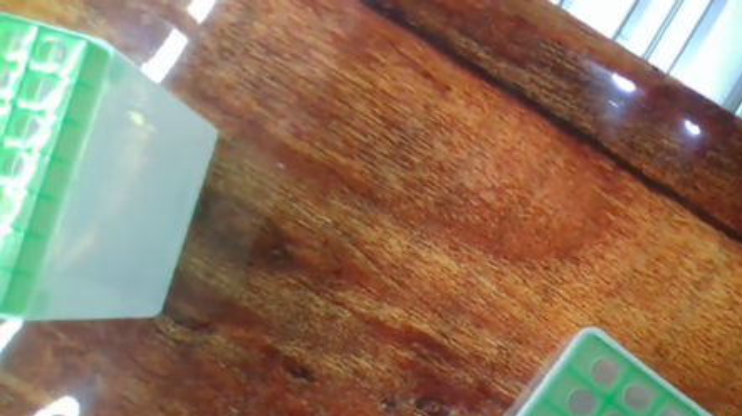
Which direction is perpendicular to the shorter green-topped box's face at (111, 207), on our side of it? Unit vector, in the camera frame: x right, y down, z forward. x=0.94, y=0.28, z=-0.21
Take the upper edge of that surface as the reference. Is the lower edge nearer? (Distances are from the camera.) no
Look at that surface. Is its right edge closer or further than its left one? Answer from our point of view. further
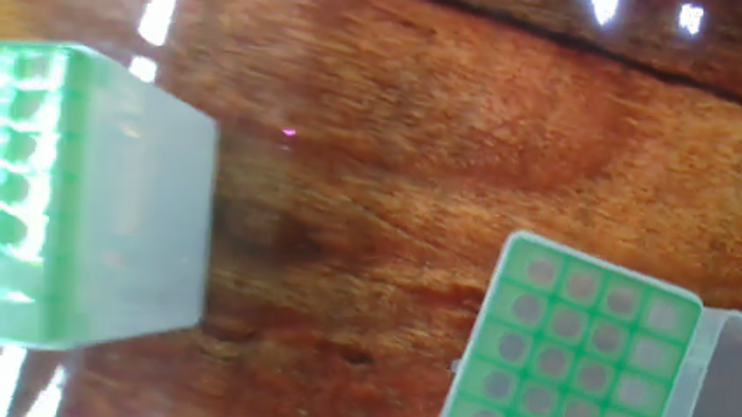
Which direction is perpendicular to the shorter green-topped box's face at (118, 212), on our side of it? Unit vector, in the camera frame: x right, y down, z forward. x=0.97, y=0.07, z=-0.23
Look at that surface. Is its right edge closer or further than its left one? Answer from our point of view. further
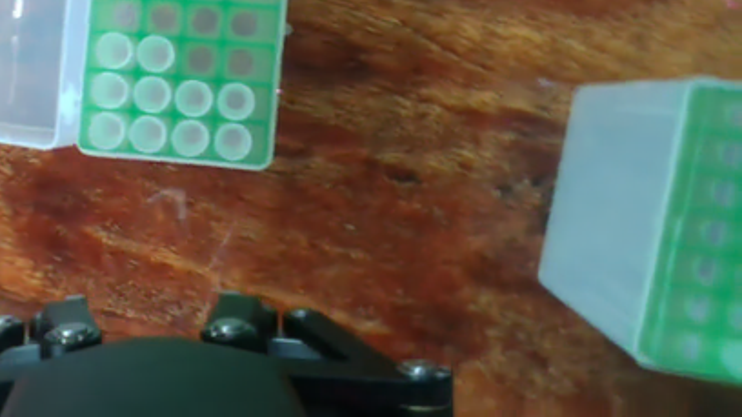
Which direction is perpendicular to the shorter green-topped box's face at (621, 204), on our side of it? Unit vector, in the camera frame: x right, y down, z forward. x=-0.97, y=-0.15, z=-0.17
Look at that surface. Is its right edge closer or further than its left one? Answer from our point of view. closer
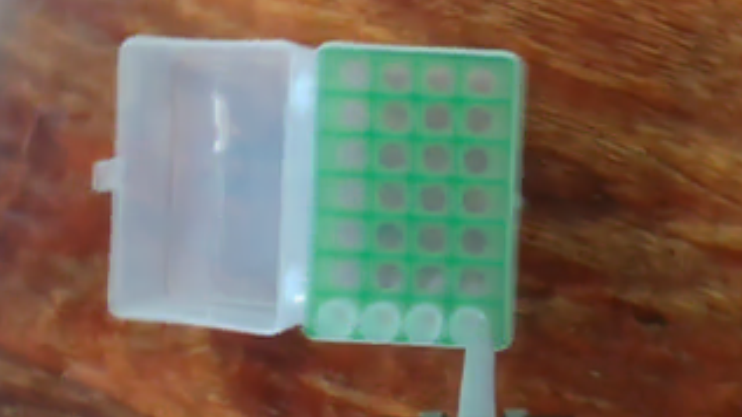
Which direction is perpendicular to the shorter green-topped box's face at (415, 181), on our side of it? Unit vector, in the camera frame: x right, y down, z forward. x=-0.10, y=0.04, z=-0.99
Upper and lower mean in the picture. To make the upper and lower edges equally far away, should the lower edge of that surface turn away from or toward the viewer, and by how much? turn it 1 deg toward the viewer
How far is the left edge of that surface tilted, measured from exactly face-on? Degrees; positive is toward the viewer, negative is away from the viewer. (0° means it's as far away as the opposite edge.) -3
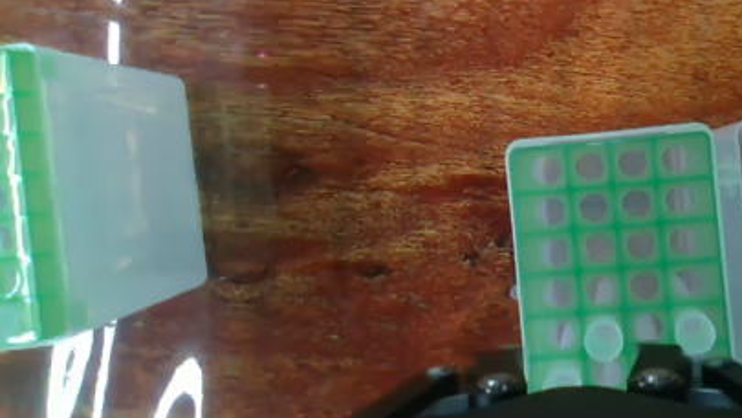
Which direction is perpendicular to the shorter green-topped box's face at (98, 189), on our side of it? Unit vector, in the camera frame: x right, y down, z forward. x=0.94, y=-0.17, z=-0.29
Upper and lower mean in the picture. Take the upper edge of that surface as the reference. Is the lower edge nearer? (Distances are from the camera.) yes
